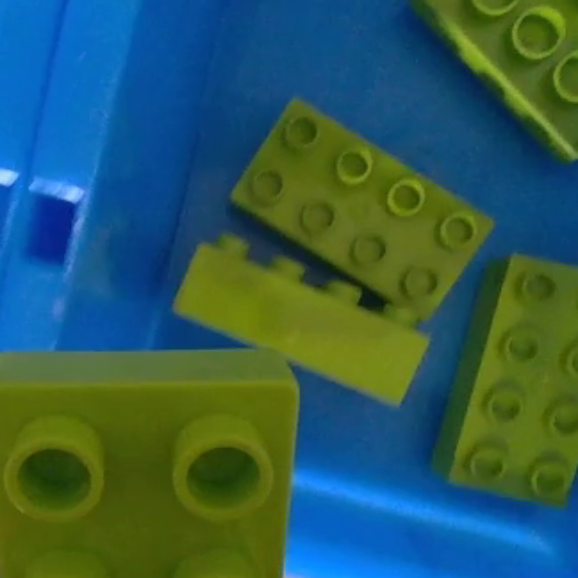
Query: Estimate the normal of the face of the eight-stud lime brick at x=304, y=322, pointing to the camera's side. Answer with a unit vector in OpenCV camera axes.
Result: (0.10, 0.00, -1.00)
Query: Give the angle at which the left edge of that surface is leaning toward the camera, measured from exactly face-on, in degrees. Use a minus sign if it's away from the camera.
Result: 7
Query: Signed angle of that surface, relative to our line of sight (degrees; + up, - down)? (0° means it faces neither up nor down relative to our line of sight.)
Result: -2
